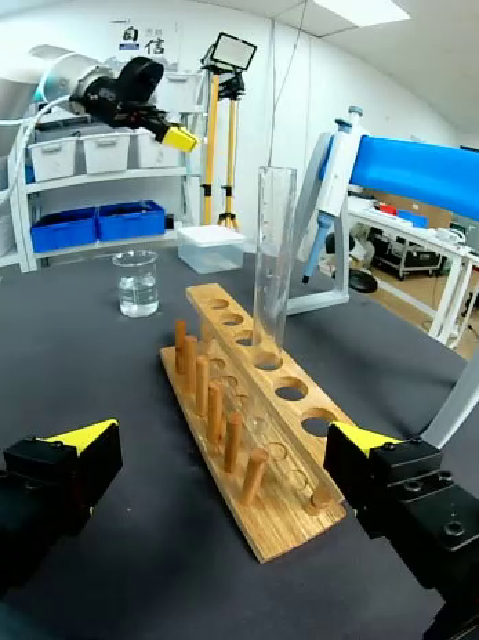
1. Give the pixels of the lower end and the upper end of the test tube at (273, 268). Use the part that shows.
(265, 369) and (278, 167)
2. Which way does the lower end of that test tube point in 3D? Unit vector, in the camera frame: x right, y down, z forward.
[-0.01, 0.85, 0.53]
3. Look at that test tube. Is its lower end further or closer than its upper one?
further
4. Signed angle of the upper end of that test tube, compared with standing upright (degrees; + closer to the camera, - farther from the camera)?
2
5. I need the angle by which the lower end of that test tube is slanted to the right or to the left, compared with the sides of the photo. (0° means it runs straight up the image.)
3° to the left
